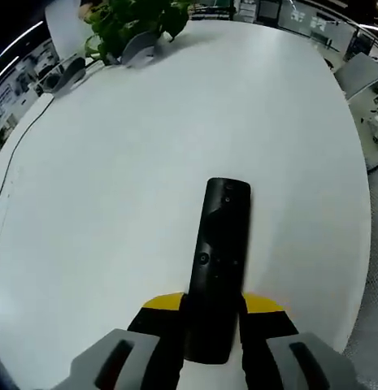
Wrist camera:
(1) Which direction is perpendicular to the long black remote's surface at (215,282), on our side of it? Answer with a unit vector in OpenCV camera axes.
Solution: x=-0.10, y=-0.40, z=-0.91
